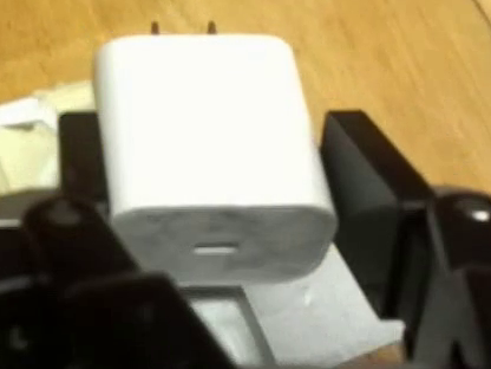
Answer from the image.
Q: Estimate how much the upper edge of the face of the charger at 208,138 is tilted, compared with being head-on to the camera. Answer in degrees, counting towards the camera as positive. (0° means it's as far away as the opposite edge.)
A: -40
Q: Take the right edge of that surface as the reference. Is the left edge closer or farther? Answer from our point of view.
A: Closer
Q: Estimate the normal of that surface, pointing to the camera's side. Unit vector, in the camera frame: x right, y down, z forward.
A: x=0.21, y=-0.59, z=-0.78
